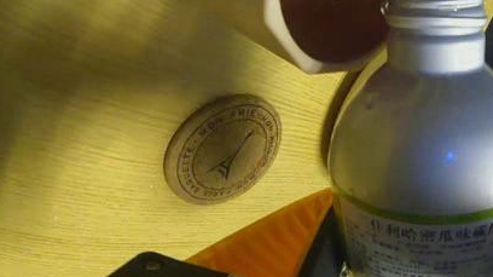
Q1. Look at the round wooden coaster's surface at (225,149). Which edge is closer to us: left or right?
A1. left

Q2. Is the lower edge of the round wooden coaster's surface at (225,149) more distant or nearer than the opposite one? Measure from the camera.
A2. more distant

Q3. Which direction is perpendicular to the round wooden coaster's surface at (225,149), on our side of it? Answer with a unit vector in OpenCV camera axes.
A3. (0.60, 0.46, -0.66)

